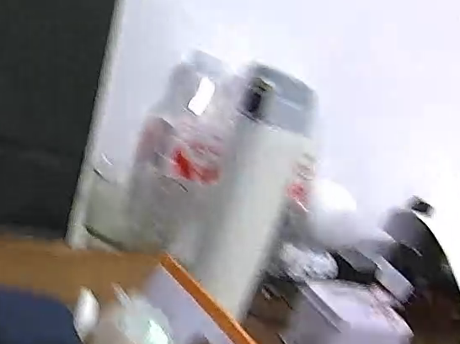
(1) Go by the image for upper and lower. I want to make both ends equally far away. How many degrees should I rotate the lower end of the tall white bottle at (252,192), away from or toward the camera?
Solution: turn it toward the camera by 14°
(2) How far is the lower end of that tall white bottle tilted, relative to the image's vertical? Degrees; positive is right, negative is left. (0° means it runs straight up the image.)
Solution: -18
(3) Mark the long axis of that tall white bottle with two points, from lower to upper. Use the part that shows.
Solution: (211,309) and (287,73)
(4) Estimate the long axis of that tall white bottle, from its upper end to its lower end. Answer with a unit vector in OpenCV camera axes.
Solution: (-0.31, 0.93, 0.21)
